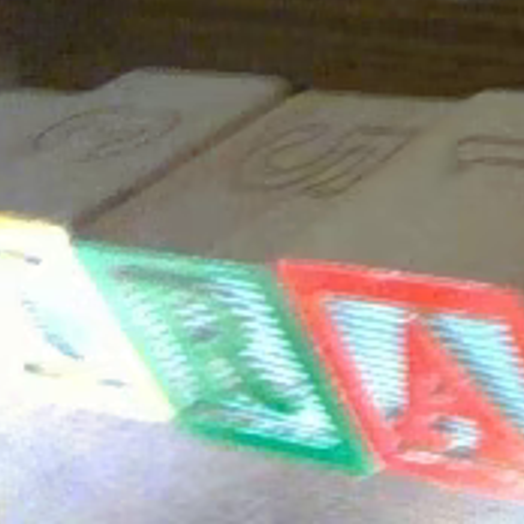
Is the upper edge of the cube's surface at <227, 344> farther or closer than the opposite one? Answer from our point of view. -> closer
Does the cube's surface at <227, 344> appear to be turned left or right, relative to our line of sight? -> left
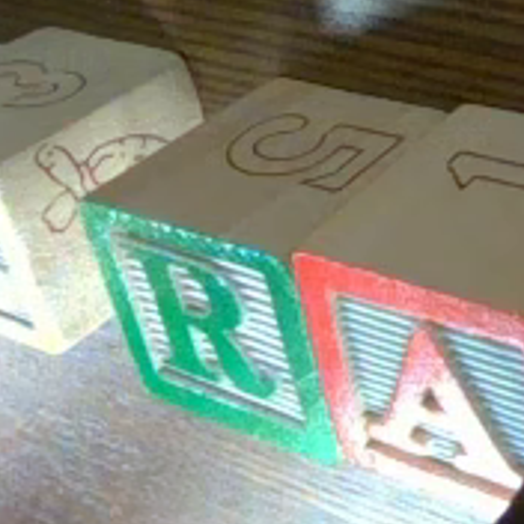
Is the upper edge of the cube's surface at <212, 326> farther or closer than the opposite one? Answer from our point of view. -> closer
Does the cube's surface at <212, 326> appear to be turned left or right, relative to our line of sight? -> left
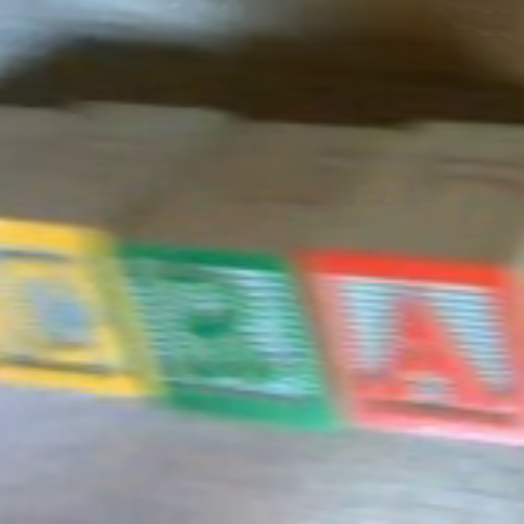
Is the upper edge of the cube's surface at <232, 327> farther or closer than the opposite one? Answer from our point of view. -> closer
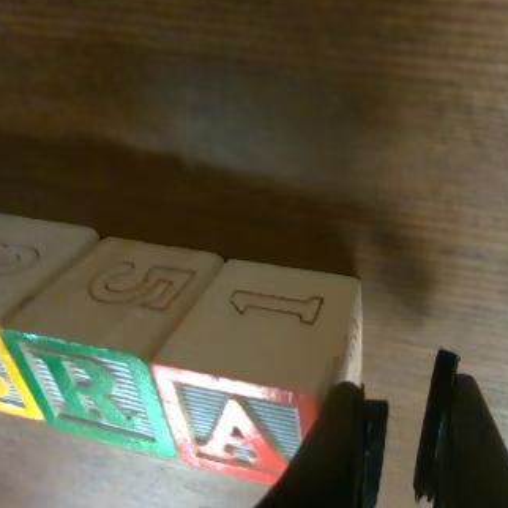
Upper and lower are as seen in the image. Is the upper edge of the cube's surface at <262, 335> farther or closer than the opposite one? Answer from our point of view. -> farther
